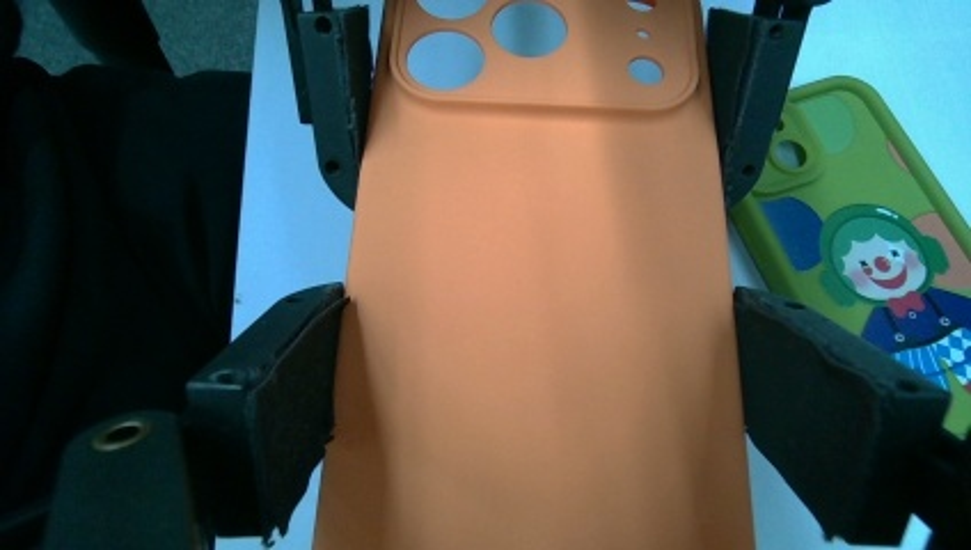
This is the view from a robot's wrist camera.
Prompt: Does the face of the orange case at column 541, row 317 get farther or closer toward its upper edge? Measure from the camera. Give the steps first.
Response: Normal (right, down, forward): (0.00, -0.22, -0.97)
Result: farther

